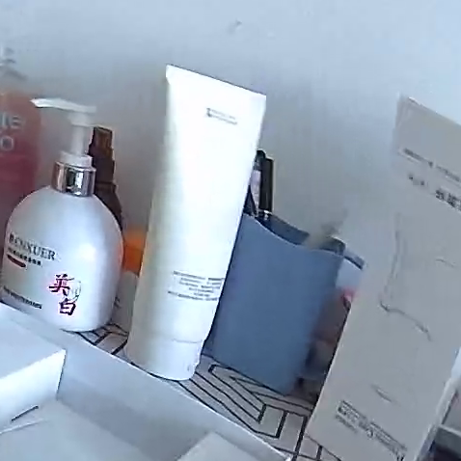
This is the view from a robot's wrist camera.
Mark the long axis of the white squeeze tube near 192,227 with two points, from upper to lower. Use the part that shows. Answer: 214,78 and 159,375
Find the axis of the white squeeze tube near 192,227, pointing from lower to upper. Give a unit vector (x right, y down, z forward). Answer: (0.27, -0.95, -0.14)
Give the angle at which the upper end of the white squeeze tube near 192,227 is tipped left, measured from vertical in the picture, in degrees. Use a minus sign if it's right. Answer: -11
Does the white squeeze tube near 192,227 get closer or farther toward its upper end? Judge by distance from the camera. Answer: closer
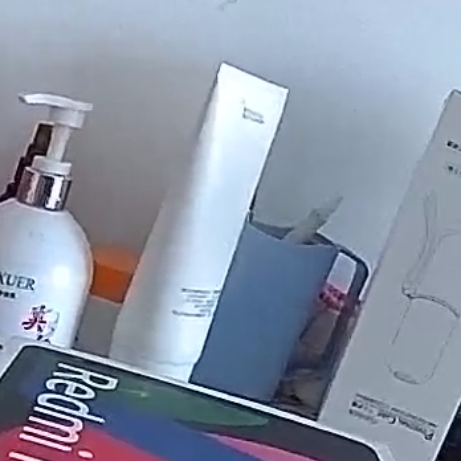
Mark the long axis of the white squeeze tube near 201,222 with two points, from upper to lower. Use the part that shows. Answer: 257,74 and 148,372
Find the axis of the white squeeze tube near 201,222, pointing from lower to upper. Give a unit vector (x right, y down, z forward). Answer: (0.33, -0.94, -0.07)
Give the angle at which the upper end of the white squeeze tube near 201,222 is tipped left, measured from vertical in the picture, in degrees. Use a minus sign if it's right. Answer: -20
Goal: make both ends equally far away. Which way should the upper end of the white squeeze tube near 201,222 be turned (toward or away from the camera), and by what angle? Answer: turn it 4° away from the camera
